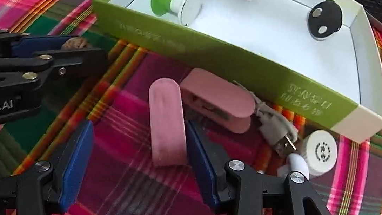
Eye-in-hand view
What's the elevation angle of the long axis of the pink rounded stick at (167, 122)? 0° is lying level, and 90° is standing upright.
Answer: 9°
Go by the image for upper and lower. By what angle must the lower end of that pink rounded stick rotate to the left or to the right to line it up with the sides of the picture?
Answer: turn it left by 5°
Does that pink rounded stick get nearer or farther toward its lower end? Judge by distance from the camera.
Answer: nearer
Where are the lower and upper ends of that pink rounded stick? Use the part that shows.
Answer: (171, 166) and (162, 78)
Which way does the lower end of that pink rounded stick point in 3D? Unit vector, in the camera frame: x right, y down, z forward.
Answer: x=0.15, y=0.94, z=-0.29
